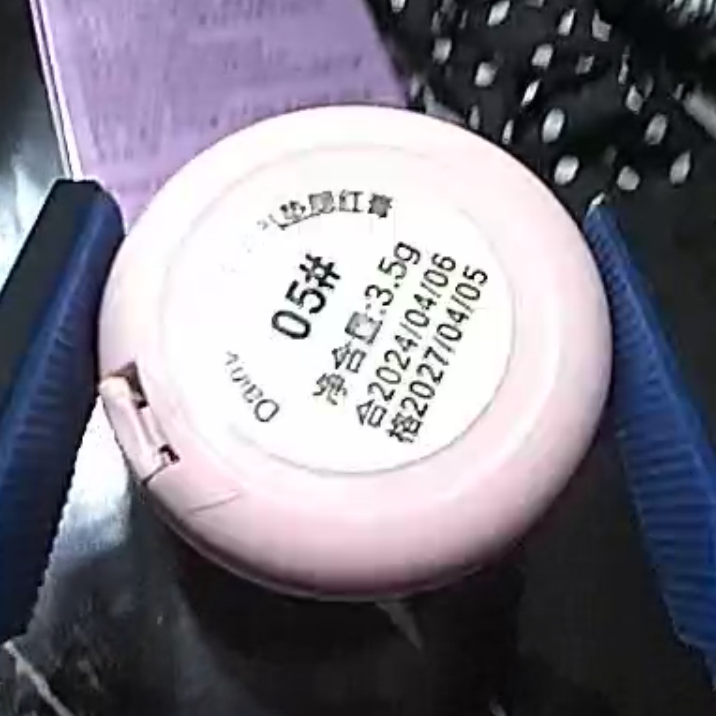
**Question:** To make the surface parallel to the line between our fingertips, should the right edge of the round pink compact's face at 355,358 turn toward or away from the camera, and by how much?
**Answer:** Turn it 1° toward the camera.

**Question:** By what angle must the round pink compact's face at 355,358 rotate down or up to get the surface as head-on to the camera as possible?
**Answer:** Turn it 16° down.

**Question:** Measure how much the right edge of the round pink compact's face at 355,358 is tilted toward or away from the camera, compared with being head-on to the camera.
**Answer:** 3° away.

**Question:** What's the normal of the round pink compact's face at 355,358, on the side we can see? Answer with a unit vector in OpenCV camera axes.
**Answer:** [0.05, -0.27, -0.96]

